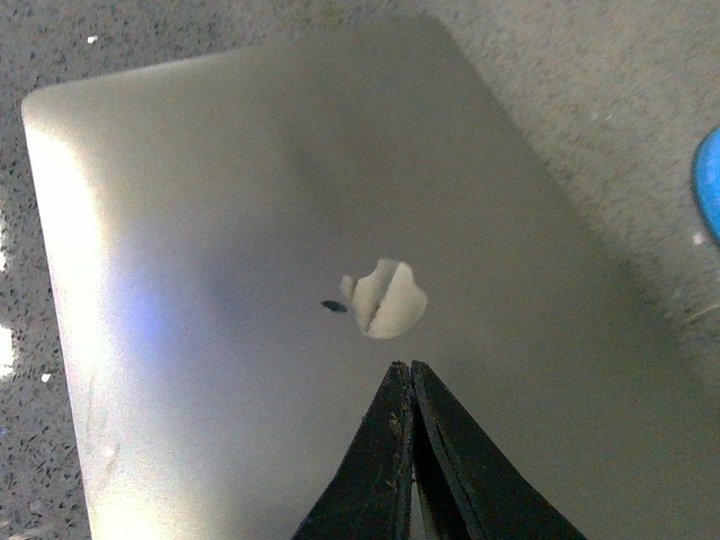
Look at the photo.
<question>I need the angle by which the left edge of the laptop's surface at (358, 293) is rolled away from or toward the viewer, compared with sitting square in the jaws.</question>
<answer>8 degrees toward the viewer.</answer>
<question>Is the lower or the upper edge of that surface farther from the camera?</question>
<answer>The upper edge.</answer>
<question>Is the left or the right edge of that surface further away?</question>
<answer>The right edge.</answer>
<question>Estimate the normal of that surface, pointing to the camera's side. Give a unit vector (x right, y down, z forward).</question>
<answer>(0.14, -0.46, -0.87)</answer>
